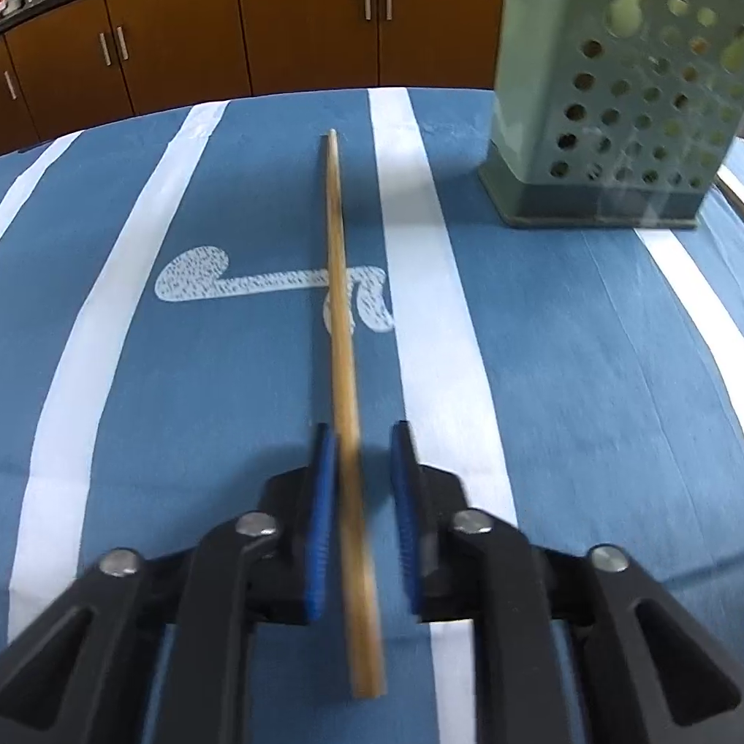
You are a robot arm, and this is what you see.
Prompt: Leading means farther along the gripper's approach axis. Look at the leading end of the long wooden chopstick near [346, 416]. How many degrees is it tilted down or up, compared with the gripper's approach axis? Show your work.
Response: Ends: upper [330, 130]; lower [368, 698]
Axis, lower to upper (right, down, forward): [-0.09, -0.83, 0.55]
Fingers: [-0.03, -0.35, 0.94]
Result: 36° up

